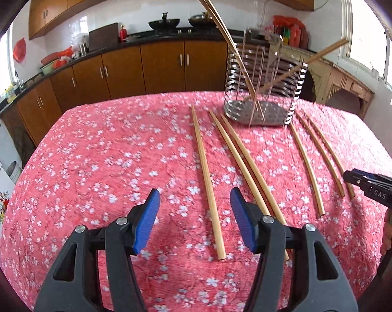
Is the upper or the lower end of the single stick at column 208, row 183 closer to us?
Lower

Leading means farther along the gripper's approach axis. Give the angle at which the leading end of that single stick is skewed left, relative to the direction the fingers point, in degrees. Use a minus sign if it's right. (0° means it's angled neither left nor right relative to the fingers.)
7

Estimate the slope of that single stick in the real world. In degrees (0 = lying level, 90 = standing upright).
0 degrees

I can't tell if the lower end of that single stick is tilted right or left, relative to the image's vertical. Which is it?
Right

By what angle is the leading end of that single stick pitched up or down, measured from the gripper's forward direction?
Up by 29 degrees

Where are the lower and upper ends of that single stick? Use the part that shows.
column 222, row 259 and column 192, row 105

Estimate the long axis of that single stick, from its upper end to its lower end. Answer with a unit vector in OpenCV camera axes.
x=0.11, y=0.71, z=-0.69

